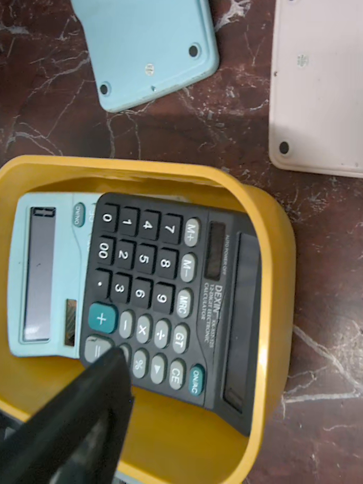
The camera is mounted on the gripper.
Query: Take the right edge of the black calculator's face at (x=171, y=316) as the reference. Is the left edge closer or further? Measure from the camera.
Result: further
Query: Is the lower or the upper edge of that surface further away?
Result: lower
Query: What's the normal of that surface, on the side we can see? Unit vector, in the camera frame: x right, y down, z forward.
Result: (-0.54, 0.13, -0.83)
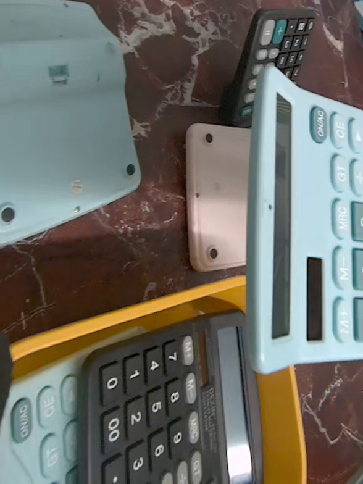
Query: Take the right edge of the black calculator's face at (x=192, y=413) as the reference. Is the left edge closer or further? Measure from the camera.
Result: closer
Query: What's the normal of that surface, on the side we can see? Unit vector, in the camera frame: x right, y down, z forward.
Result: (0.77, -0.08, -0.64)
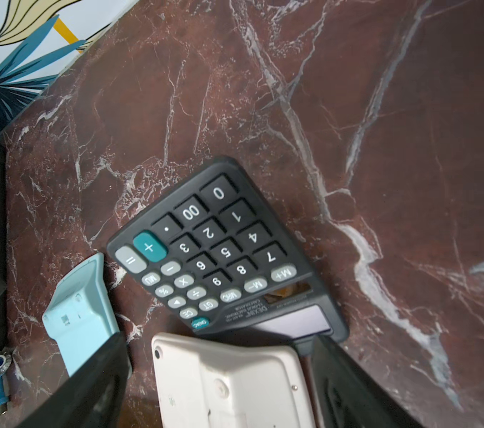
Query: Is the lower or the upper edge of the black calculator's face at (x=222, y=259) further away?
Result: lower
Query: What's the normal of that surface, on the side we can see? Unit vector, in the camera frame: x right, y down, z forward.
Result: (-0.08, 0.57, -0.82)
